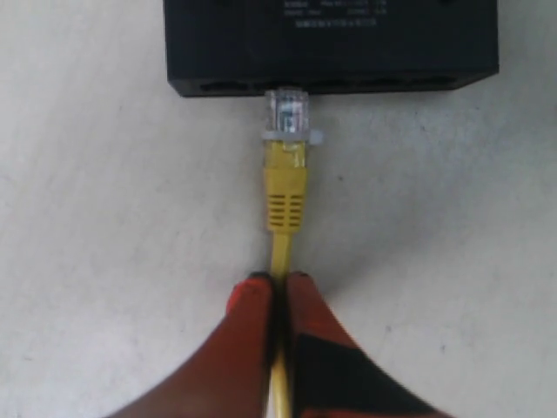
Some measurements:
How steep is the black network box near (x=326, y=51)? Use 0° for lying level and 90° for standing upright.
3 deg
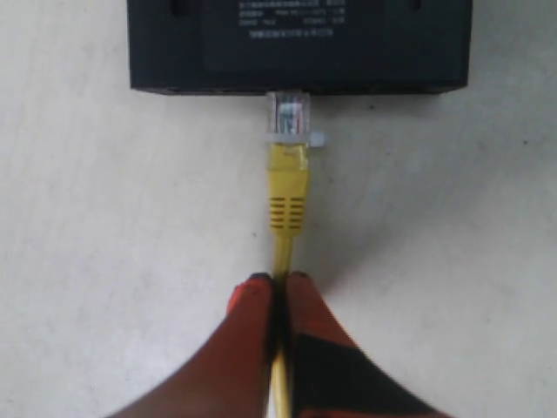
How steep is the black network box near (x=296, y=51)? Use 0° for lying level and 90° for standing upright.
0 deg
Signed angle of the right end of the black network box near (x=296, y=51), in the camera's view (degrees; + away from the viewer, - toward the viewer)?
-5
